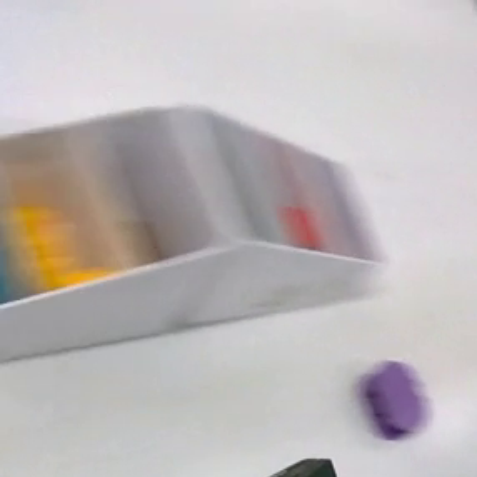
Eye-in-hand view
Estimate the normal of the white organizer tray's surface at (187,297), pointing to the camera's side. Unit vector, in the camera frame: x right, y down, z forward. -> x=0.31, y=0.87, z=-0.39
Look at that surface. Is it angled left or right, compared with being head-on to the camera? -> right
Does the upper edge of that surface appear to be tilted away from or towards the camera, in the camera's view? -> towards the camera
